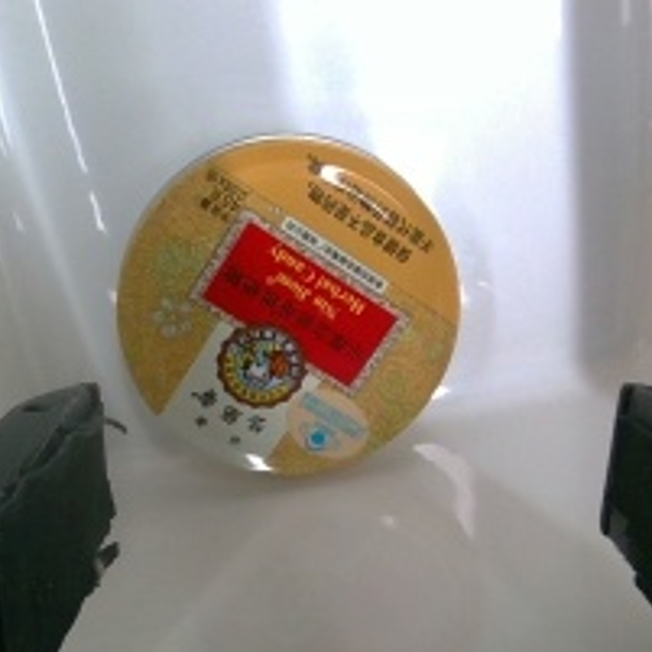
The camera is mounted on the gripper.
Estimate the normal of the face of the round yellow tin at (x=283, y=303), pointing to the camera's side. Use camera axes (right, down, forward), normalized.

(0.10, 0.26, -0.96)

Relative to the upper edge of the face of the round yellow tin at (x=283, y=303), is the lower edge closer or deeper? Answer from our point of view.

deeper

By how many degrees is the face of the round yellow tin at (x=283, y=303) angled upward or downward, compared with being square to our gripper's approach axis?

2 degrees downward

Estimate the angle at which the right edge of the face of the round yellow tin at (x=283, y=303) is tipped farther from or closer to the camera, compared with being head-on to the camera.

2 degrees farther from the camera

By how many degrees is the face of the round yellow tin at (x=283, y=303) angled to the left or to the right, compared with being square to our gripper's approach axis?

3 degrees to the right

